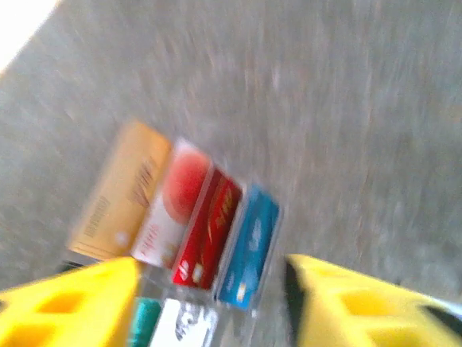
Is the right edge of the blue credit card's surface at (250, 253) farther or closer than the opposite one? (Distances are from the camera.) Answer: farther
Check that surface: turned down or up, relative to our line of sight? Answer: down
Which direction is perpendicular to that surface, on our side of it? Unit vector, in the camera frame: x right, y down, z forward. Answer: x=0.78, y=0.09, z=-0.62
